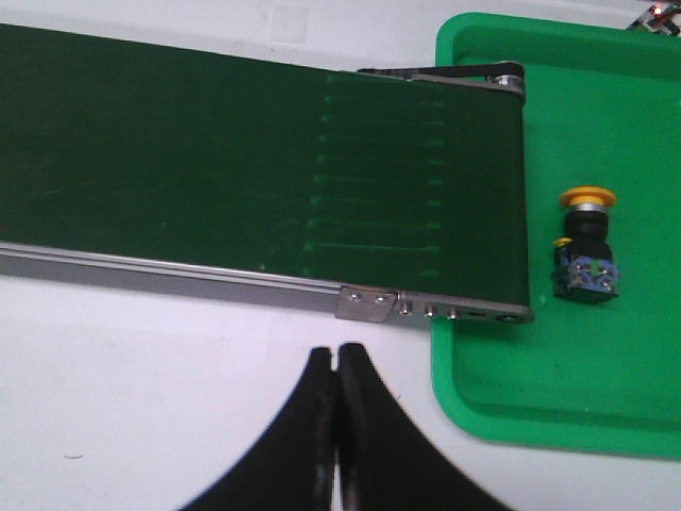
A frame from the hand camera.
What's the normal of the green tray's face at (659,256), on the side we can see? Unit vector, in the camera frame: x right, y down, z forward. (0.09, -0.36, -0.93)
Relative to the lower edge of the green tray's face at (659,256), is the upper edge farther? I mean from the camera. Yes.
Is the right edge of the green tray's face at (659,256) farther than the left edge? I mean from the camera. Yes.
